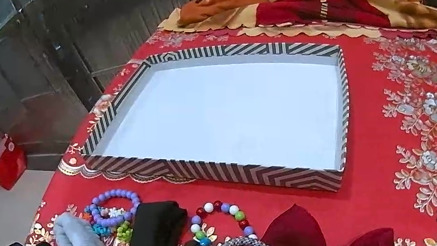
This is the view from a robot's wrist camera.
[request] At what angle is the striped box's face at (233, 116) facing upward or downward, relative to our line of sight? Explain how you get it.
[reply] Normal (right, down, forward): x=-0.26, y=-0.69, z=-0.67
Result: 47° up
